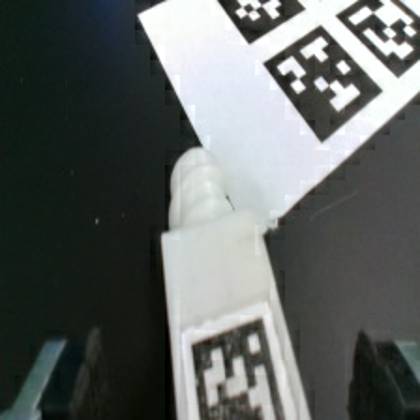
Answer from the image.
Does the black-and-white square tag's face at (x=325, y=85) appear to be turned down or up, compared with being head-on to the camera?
Up
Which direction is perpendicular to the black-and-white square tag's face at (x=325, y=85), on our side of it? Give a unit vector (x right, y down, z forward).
x=-0.02, y=-0.66, z=-0.75
